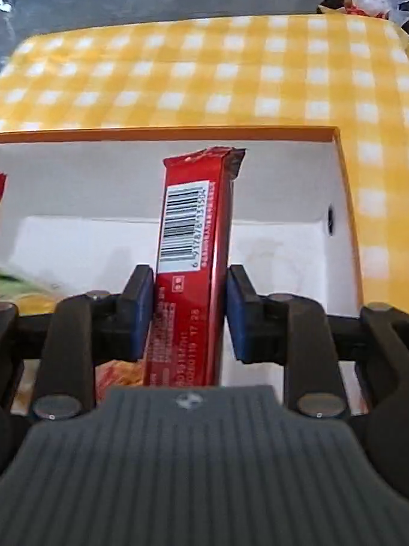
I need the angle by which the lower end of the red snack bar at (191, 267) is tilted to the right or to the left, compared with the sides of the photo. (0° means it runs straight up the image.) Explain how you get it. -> Ends: lower (176, 388); upper (205, 144)
Result: 7° left
